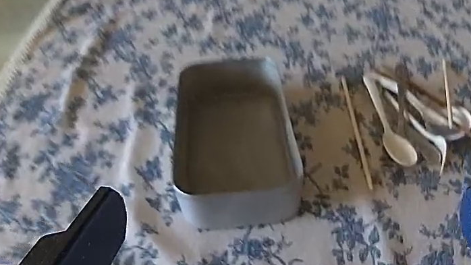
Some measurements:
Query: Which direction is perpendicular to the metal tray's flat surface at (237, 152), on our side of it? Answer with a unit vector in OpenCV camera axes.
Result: (-0.07, -0.71, -0.70)
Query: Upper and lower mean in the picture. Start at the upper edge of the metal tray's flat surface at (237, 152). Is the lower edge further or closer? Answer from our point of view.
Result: closer
